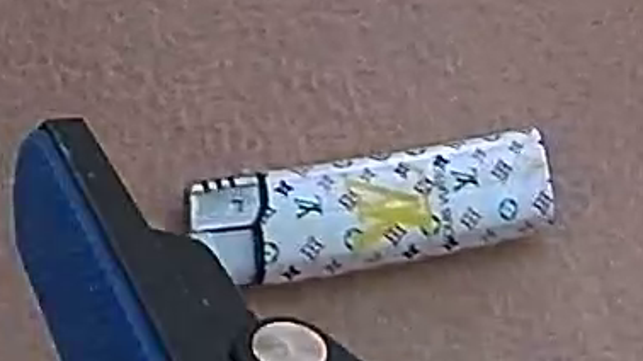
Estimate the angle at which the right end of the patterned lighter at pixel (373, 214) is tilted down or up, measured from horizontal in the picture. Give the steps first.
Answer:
Ends: right (556, 179); left (186, 239)
Result: 9 degrees up
